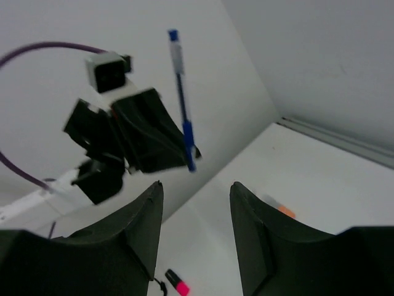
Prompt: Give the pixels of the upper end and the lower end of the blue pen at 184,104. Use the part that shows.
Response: 173,29 and 193,171

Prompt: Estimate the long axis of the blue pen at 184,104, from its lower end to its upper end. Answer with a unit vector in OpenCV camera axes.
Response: [-0.10, -0.82, -0.57]

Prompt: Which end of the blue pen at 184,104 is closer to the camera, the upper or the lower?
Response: upper

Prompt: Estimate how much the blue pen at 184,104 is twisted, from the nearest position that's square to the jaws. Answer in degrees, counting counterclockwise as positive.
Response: 5

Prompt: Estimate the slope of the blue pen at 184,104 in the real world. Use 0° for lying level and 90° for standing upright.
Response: 62°

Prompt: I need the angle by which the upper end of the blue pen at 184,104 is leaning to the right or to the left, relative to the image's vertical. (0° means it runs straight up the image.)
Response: 8° left

